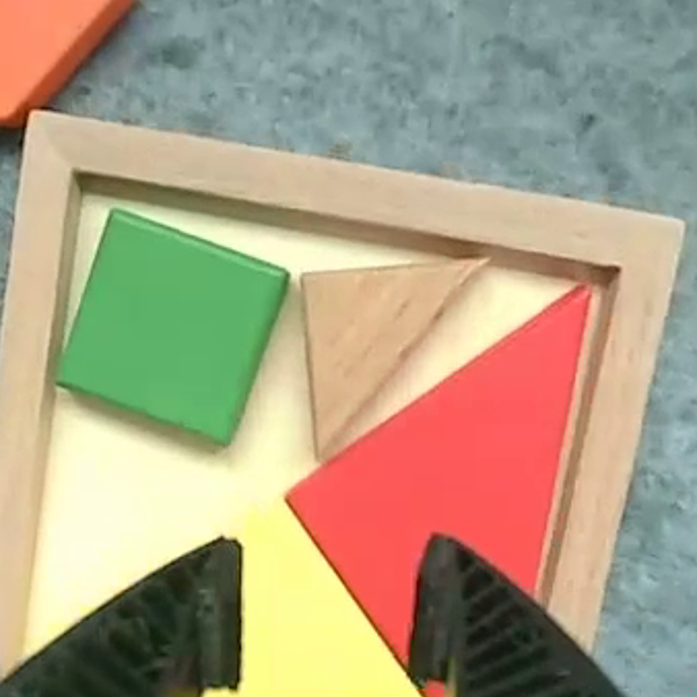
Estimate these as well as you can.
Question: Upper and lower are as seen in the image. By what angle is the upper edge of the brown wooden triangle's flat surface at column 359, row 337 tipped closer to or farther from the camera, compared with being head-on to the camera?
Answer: 3° closer

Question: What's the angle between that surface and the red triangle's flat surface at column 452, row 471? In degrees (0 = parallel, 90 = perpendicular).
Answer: 4°

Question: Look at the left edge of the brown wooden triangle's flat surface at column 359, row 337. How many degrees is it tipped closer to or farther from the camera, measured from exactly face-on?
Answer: 7° farther

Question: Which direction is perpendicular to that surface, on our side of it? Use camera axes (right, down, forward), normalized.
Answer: x=-0.13, y=0.07, z=-0.99

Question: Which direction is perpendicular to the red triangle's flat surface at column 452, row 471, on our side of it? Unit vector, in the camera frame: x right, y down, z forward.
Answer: x=-0.07, y=0.05, z=-1.00

